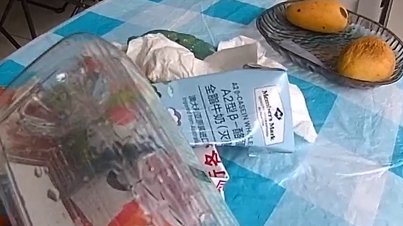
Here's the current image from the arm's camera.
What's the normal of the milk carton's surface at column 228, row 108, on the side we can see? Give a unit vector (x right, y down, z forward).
(-0.03, -0.24, -0.97)
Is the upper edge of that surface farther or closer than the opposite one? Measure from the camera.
farther
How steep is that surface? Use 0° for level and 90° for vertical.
36 deg
